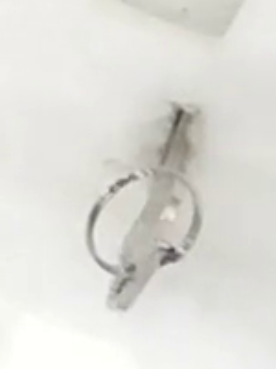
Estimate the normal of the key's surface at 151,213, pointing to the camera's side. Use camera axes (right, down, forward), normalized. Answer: x=-0.19, y=0.36, z=-0.91
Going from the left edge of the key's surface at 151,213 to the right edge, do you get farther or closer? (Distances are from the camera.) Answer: closer
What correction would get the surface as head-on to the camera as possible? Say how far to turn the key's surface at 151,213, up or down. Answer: turn it 24° up
